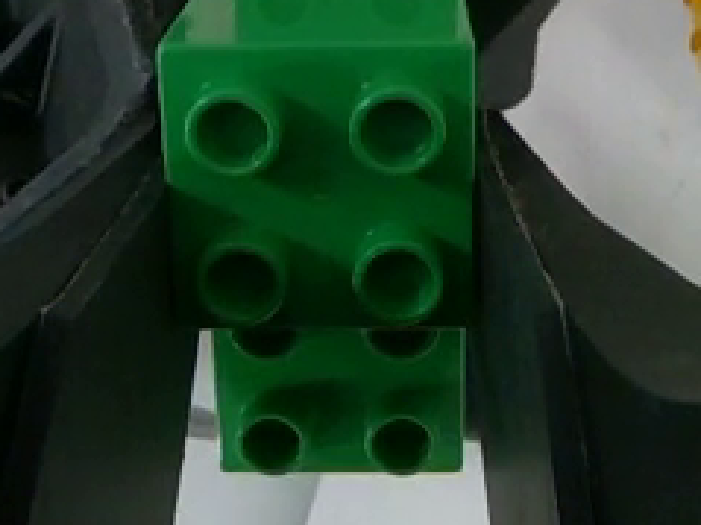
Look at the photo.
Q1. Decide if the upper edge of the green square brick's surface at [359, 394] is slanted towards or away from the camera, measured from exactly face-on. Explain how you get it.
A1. Normal (right, down, forward): x=-0.03, y=0.47, z=-0.88
Result: Towards

